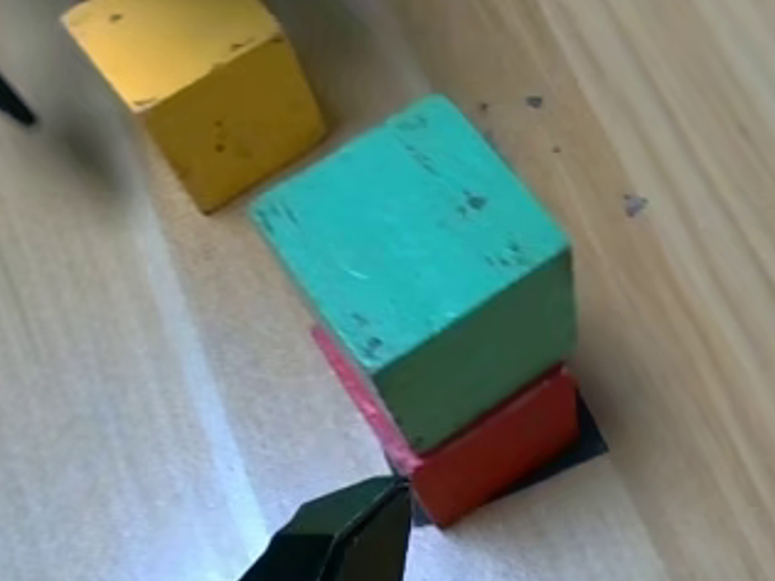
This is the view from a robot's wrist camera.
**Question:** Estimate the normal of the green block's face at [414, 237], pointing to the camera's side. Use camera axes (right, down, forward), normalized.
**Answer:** (-0.22, -0.53, -0.82)

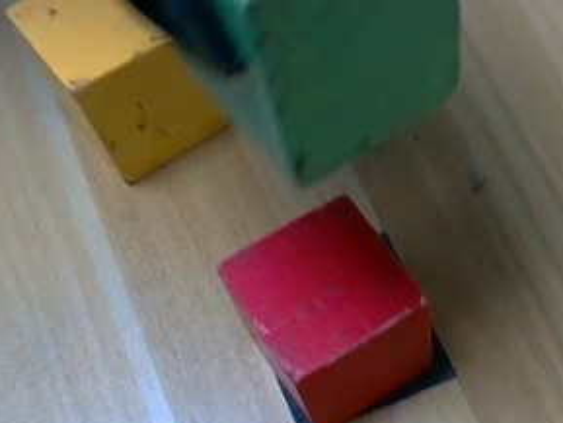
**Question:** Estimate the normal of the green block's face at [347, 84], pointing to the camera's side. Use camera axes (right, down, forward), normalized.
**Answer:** (0.49, 0.47, -0.73)

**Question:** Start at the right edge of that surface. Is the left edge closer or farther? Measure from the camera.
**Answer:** Closer

